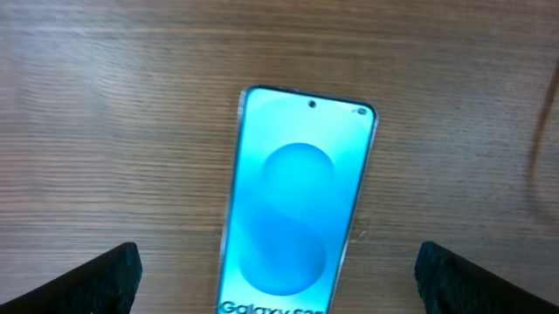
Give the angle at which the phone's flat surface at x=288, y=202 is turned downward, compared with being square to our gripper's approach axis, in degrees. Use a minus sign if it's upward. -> -14
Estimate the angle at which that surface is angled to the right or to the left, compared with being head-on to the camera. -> 4° right
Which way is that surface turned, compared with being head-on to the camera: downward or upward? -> down
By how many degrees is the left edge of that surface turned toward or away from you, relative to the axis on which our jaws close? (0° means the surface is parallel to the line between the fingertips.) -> 2° toward
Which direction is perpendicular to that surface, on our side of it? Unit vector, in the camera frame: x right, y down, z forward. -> x=0.03, y=0.21, z=-0.98
